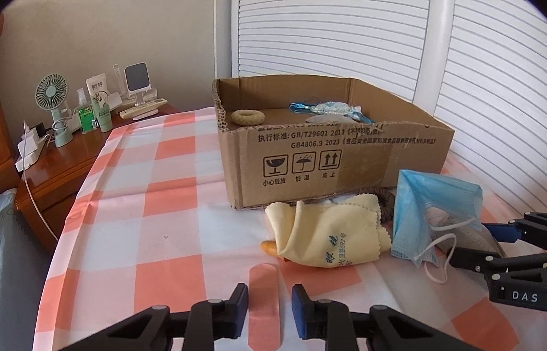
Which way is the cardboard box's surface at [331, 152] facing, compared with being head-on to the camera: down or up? Down
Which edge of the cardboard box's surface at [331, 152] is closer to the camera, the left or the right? The left edge
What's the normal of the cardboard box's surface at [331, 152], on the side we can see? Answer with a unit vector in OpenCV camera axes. (0.26, 0.54, -0.80)
